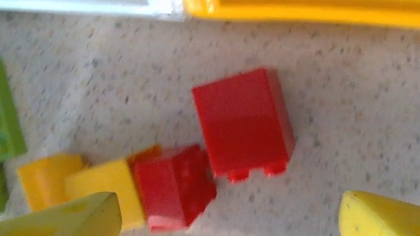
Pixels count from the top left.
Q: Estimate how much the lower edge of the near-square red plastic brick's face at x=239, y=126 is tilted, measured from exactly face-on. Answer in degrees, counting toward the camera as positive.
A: -9
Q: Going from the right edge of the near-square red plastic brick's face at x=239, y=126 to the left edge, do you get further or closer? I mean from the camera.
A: Further
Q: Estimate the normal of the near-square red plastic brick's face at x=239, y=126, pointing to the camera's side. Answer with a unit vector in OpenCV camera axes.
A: [-0.32, 0.13, -0.94]
